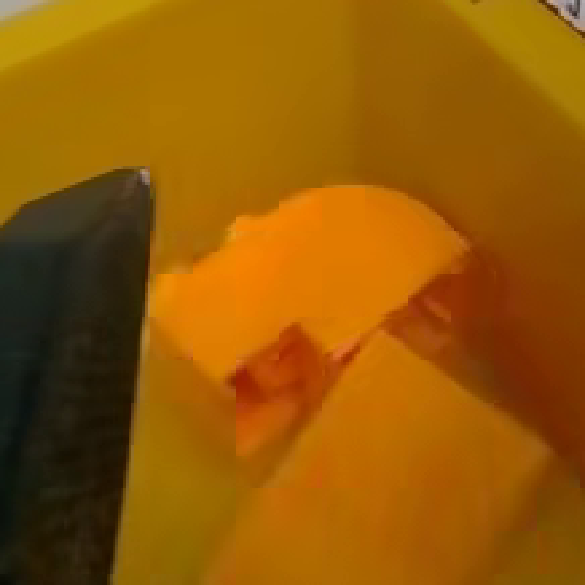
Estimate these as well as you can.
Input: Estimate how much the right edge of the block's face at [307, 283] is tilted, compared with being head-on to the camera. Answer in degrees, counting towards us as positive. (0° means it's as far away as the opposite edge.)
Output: 9
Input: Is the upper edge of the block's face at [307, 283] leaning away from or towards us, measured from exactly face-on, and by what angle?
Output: 30 degrees away.
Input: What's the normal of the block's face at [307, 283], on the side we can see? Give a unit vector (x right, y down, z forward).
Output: [-0.15, -0.49, -0.86]
